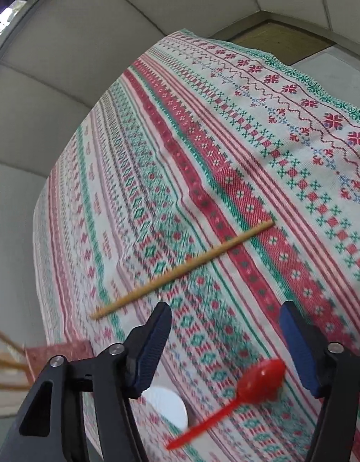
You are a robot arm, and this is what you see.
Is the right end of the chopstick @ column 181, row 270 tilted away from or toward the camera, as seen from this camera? toward the camera
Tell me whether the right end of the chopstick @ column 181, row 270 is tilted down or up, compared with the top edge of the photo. up
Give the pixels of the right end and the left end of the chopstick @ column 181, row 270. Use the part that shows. column 273, row 221 and column 91, row 318
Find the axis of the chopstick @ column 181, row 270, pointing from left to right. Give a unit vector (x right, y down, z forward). (0.75, -0.47, -0.46)
